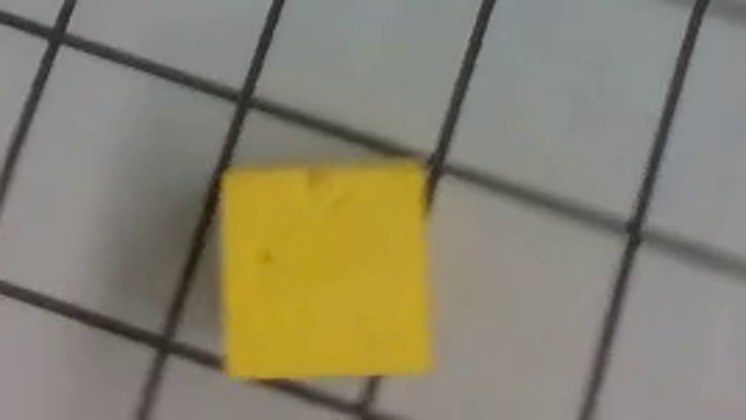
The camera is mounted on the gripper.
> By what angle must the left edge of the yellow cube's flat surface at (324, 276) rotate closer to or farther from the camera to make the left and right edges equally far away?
turn it 5 deg closer to the camera
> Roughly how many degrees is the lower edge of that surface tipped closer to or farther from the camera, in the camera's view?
4 deg farther
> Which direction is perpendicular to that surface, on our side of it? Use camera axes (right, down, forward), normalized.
x=-0.06, y=0.03, z=-1.00
